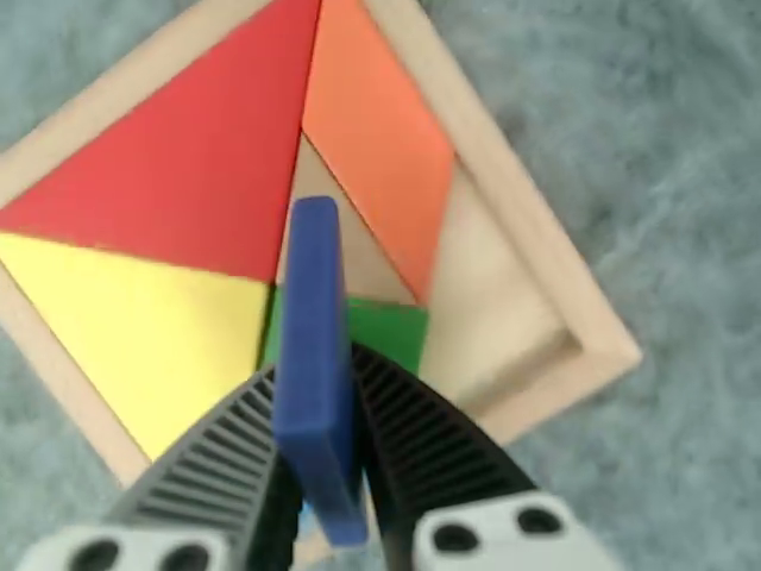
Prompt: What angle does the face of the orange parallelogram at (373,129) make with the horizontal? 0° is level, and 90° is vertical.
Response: 1°

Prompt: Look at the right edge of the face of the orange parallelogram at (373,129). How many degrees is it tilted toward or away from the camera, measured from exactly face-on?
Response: toward the camera by 1°

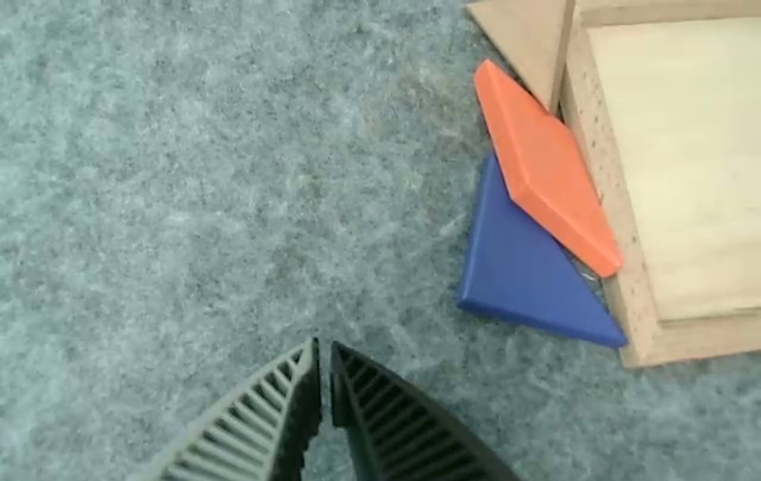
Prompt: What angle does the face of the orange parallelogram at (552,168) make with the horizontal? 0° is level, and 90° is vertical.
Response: 27°

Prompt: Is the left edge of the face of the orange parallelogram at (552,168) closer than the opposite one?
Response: yes

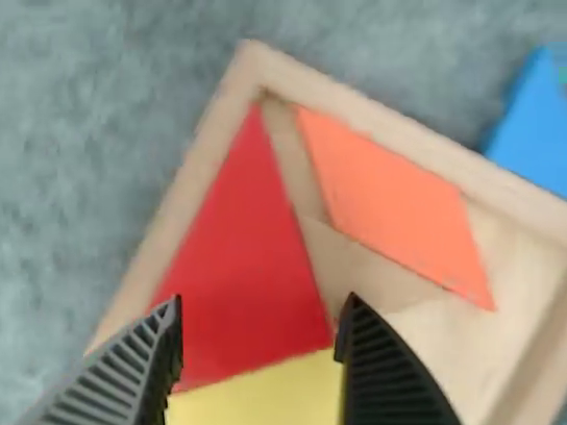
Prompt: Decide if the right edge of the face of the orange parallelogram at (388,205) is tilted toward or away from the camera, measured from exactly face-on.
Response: away from the camera

